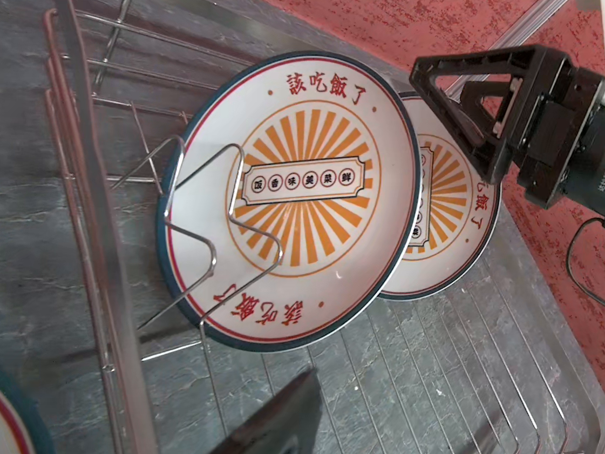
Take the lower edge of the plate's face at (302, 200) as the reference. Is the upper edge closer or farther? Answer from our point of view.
farther

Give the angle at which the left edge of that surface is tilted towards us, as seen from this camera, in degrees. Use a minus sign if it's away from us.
-38

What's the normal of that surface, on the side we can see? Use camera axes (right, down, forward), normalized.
(-0.60, -0.14, -0.79)

